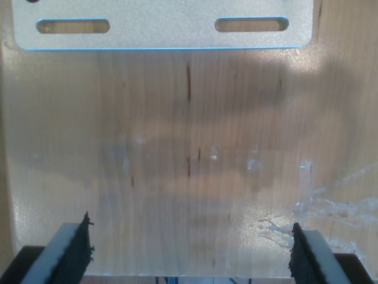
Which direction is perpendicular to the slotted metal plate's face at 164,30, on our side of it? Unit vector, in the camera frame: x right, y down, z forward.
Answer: (-0.01, 0.24, -0.97)
